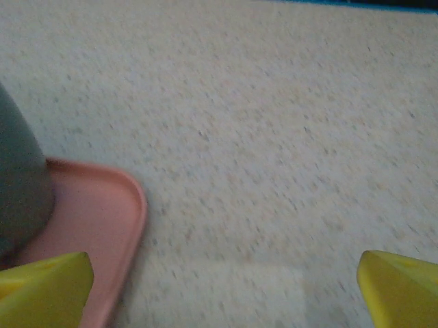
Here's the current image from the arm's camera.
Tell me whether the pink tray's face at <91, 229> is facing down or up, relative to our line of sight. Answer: up
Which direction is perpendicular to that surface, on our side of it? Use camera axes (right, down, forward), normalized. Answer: (0.04, -0.61, -0.79)
